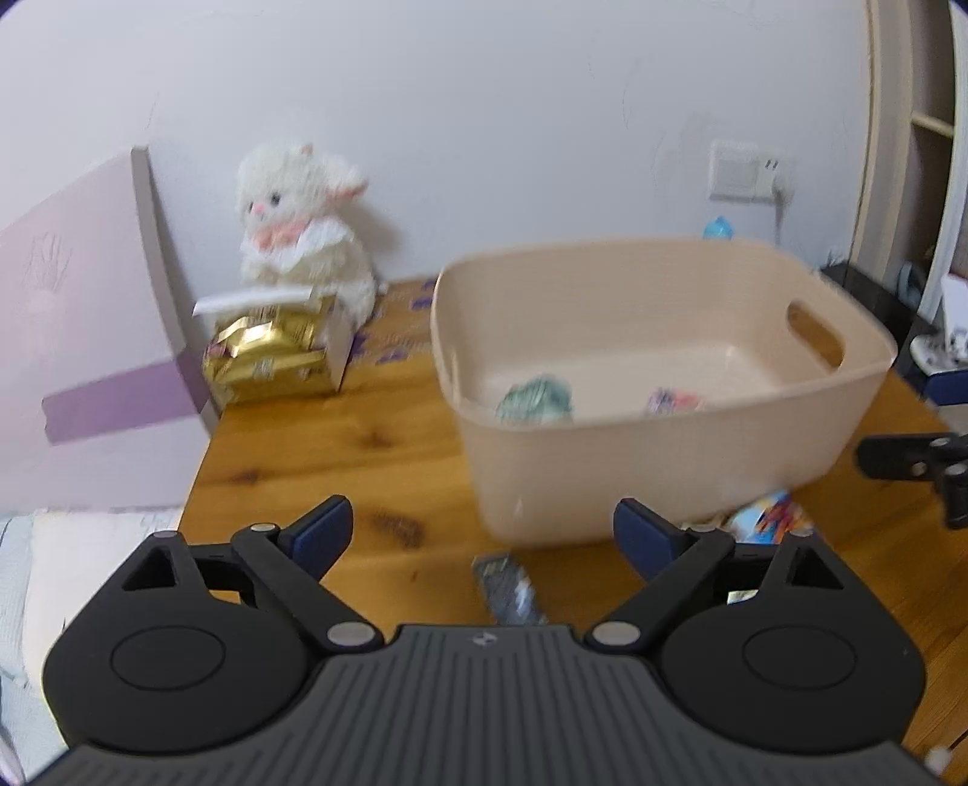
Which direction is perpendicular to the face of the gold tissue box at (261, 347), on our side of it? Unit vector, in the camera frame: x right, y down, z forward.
x=0.04, y=-0.20, z=-0.98
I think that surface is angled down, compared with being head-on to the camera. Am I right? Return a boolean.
false
